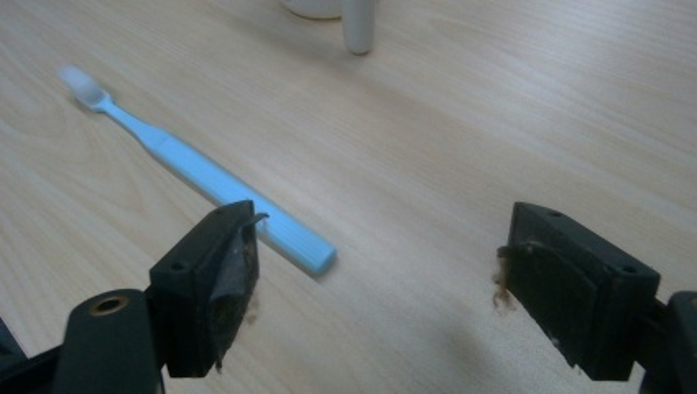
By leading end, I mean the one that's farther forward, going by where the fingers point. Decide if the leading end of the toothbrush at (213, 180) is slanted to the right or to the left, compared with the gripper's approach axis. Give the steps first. Ends: left (59, 72); right (332, 263)
Axis, right to left (right, down, forward): (-0.80, -0.48, 0.36)
Fingers: (-0.01, -0.31, 0.95)
Result: to the left
